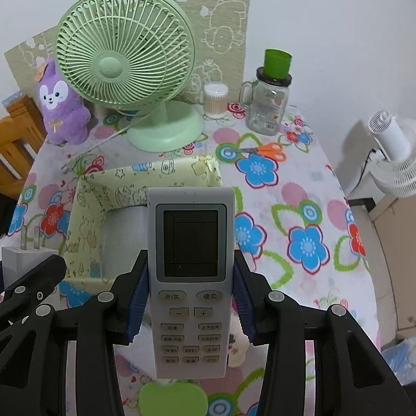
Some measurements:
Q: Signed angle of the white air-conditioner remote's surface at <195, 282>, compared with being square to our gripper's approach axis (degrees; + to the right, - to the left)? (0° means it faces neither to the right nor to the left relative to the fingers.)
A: 0
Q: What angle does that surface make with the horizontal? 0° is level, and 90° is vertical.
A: 29 deg.
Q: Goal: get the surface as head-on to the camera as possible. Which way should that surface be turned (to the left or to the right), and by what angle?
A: Turn it 2 deg to the left.
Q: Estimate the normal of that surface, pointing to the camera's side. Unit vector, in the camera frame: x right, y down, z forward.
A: x=0.09, y=-0.02, z=-1.00
